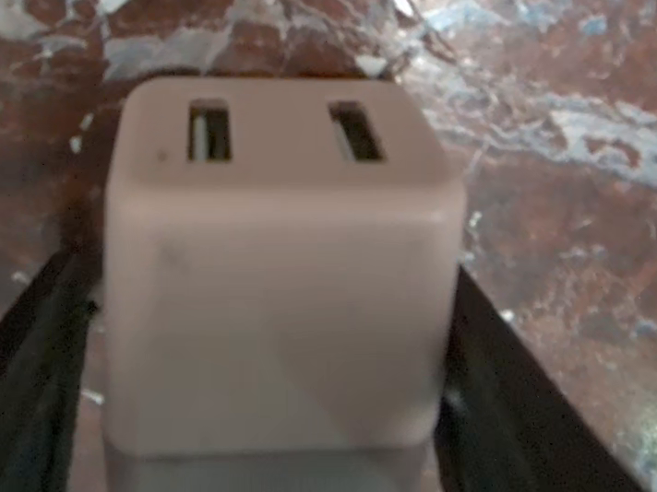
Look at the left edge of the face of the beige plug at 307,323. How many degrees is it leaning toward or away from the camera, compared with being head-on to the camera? 12° toward
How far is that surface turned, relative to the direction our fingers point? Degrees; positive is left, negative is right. -5
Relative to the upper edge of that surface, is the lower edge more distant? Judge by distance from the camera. Yep
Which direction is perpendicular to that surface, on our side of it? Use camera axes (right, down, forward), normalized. x=0.19, y=0.58, z=-0.79
